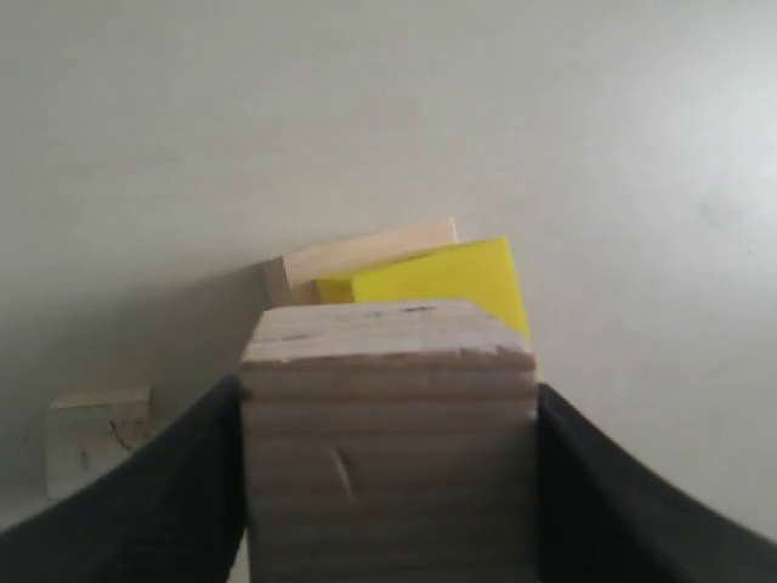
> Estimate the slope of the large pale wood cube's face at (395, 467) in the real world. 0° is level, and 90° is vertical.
15°.
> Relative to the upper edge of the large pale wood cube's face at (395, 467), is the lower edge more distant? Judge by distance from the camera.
Yes.
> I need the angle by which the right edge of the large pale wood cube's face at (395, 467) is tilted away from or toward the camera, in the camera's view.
Away from the camera by 8°.
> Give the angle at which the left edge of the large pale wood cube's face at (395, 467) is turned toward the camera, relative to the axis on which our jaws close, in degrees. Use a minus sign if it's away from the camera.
6
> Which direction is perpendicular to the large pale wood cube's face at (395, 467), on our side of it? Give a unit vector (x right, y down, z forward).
x=0.12, y=0.15, z=-0.98
